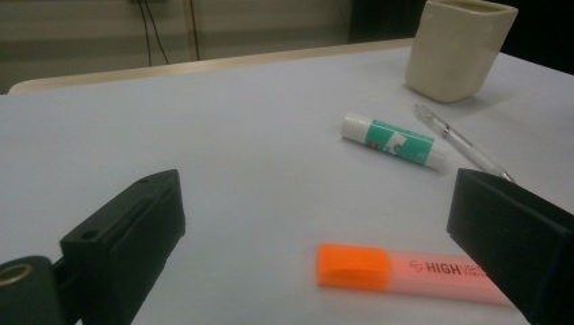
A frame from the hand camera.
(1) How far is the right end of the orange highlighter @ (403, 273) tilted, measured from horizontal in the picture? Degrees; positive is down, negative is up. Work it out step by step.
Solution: Ends: right (508, 284); left (317, 264)
Result: 6
